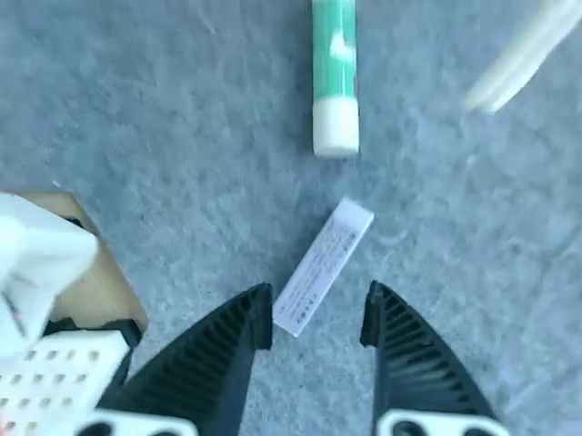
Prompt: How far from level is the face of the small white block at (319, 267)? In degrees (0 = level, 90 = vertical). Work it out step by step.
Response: Normal (right, down, forward): (-0.08, -0.14, -0.99)
Up: (-0.07, -0.13, -0.99)
Result: 1°

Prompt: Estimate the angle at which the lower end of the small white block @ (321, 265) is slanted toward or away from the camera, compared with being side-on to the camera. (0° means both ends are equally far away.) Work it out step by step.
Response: Ends: lower (282, 328); upper (358, 203)
Axis, upper to lower (right, down, forward): (-0.53, 0.84, -0.07)
Result: toward by 1°

